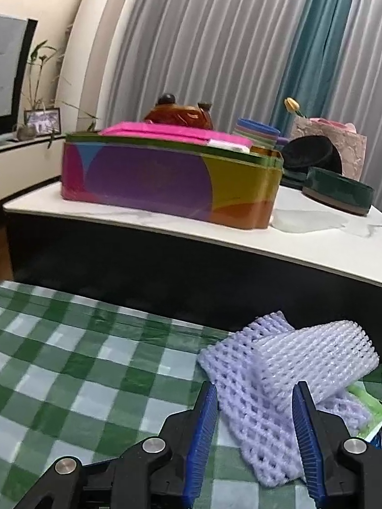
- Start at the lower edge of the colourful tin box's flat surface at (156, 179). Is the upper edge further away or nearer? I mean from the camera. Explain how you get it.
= Normal (right, down, forward): (-0.25, 0.39, -0.89)
Result: nearer
